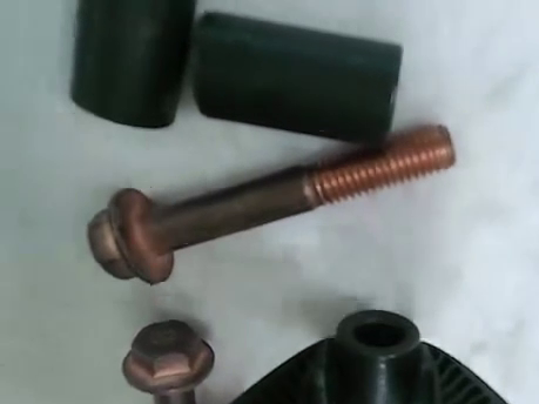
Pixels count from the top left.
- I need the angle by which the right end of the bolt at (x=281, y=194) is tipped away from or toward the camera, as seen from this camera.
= 18 degrees toward the camera
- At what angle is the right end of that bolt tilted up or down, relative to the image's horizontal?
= 17 degrees up
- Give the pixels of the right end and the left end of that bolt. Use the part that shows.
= (x=453, y=142) and (x=92, y=251)
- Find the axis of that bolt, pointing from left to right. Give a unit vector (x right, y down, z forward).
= (0.91, -0.29, -0.30)
